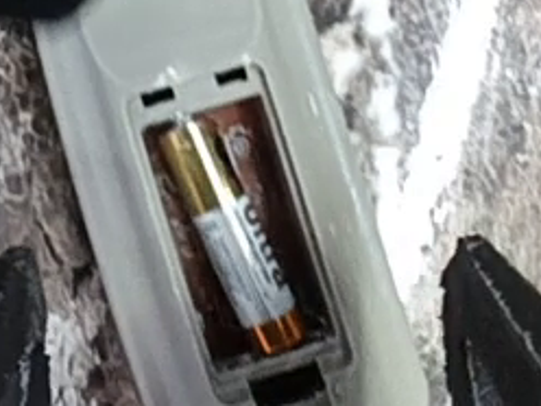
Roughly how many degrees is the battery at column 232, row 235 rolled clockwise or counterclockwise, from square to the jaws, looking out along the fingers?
29 degrees CCW.
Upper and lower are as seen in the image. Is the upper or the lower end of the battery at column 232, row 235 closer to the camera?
Upper.
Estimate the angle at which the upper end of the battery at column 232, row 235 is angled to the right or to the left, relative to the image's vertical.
25 degrees left.
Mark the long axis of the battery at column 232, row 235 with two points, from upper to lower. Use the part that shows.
column 179, row 119 and column 288, row 350
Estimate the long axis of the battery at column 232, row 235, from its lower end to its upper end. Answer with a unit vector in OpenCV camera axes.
[-0.41, -0.90, -0.17]
